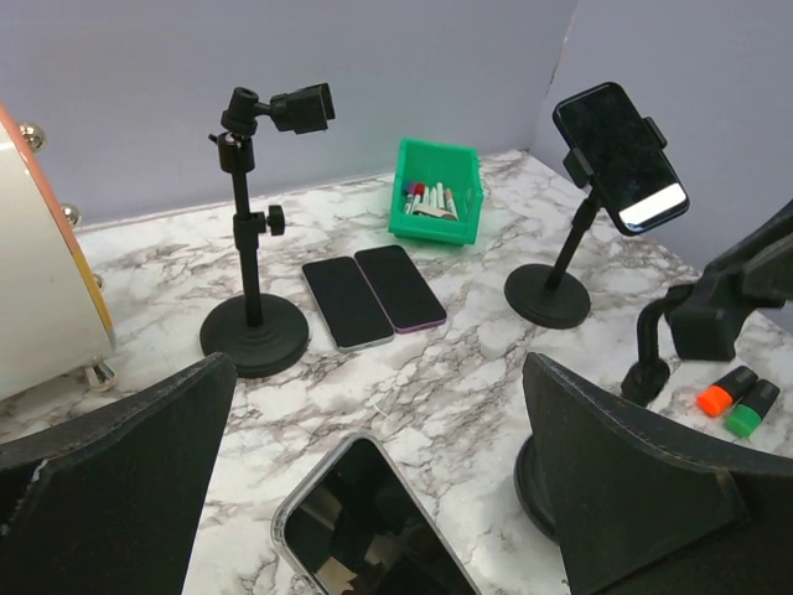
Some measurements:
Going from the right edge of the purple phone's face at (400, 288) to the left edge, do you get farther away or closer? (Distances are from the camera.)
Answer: Closer.
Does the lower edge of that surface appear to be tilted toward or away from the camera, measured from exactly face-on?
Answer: Toward the camera.
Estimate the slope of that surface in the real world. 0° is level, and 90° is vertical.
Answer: 1 degree.
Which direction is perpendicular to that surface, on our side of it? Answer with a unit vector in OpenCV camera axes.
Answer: [0.13, -0.72, -0.68]
